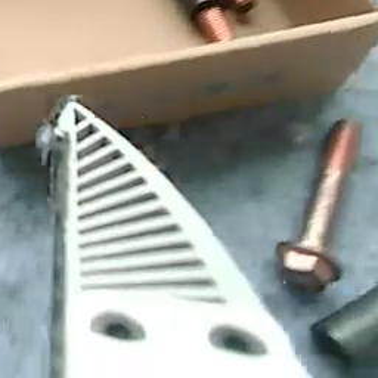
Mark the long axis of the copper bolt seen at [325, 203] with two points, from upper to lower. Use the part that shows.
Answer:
[348, 120] and [301, 288]
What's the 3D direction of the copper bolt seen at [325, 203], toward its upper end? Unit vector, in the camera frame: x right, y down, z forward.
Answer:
(0.33, -0.75, 0.58)
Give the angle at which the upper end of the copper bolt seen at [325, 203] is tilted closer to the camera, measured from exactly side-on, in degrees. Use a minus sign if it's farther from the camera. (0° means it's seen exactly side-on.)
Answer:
-38
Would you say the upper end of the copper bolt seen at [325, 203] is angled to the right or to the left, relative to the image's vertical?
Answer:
Right
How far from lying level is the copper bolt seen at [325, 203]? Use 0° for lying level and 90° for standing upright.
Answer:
7°
